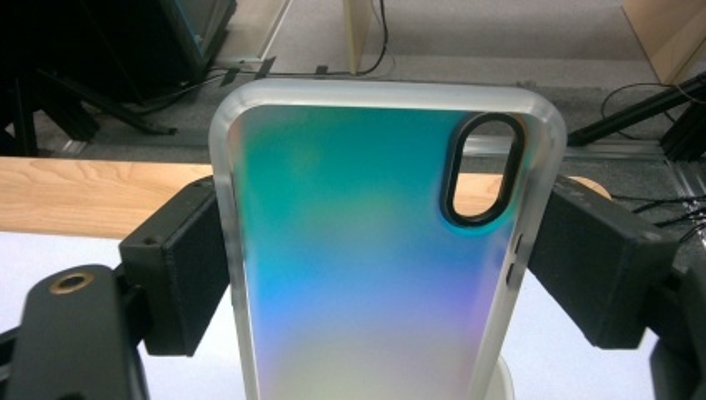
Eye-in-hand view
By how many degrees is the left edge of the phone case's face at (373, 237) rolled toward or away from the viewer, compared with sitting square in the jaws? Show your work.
Normal (right, down, forward): [0.01, 0.43, -0.90]
Line between the fingertips: [1.00, 0.01, 0.01]
Result: 0 deg
